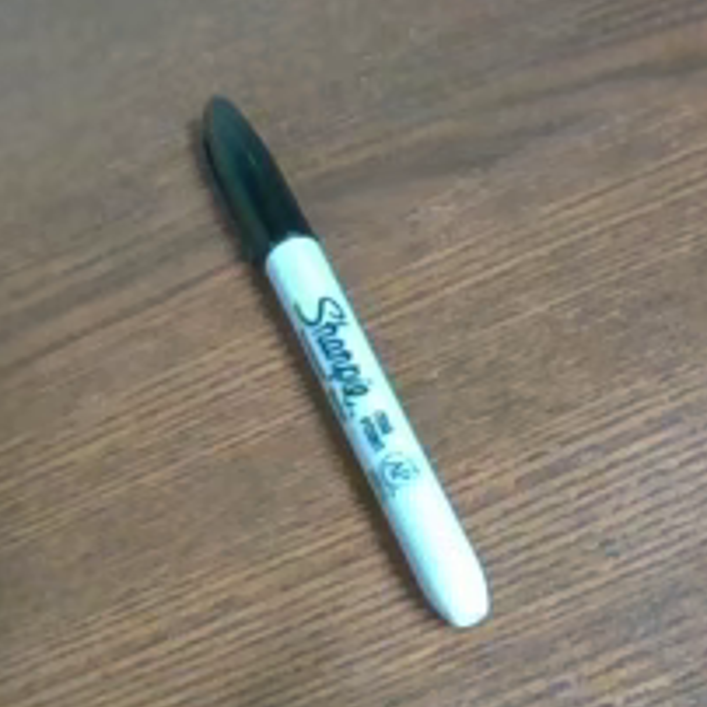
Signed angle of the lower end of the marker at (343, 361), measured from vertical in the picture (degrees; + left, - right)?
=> -27
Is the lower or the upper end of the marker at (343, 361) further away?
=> the upper end
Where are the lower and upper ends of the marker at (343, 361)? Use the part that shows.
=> (476, 623) and (210, 102)
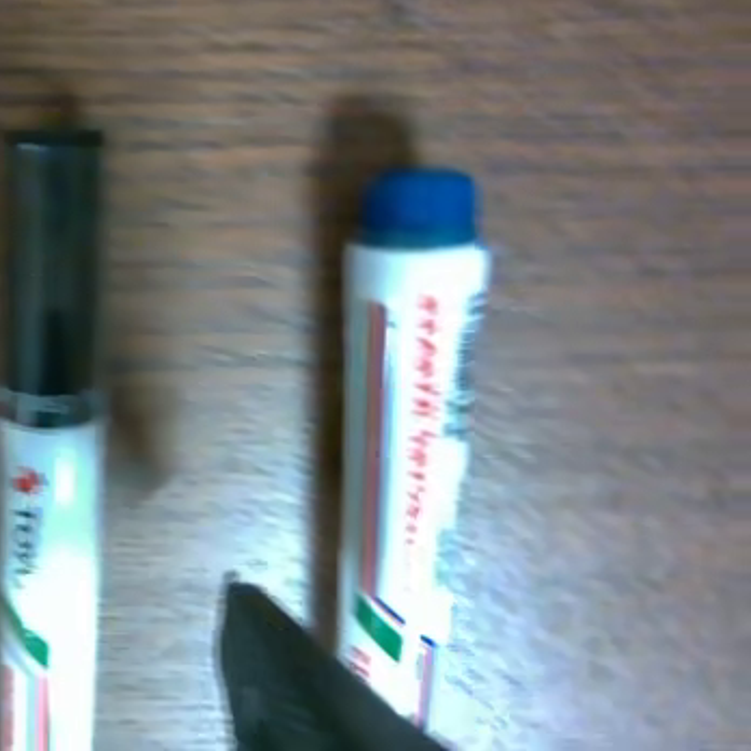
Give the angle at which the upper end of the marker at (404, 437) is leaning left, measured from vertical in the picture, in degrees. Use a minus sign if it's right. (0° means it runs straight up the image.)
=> -4
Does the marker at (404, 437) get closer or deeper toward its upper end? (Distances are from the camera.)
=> closer
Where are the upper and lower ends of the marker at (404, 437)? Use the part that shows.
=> (421, 169) and (385, 717)
